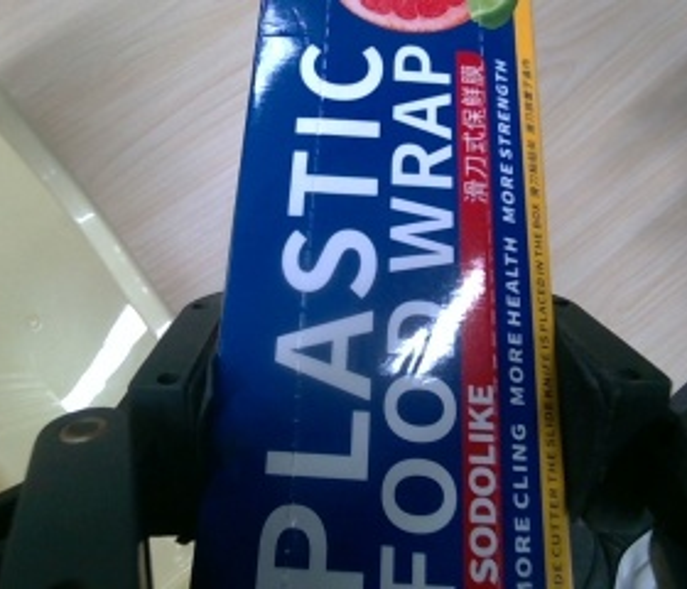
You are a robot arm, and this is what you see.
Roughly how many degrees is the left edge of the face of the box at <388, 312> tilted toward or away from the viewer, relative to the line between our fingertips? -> 1 degree toward
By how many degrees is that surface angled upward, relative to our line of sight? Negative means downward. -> 15
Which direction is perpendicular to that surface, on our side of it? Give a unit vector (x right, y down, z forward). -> (0.05, -0.29, -0.96)
